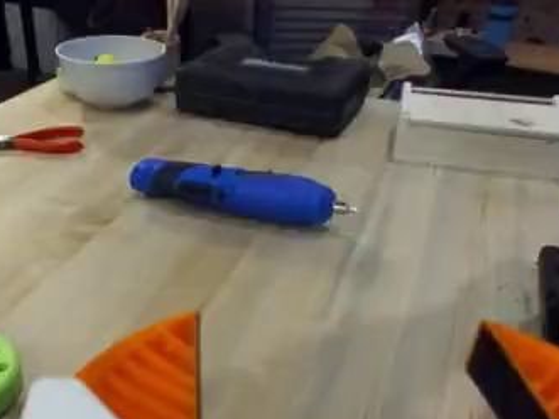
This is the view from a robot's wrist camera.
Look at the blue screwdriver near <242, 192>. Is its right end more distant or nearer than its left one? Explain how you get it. Ends: right <355, 211>; left <130, 174>
Axis, left to right (right, down, forward): (0.96, 0.17, -0.22)
Result: nearer
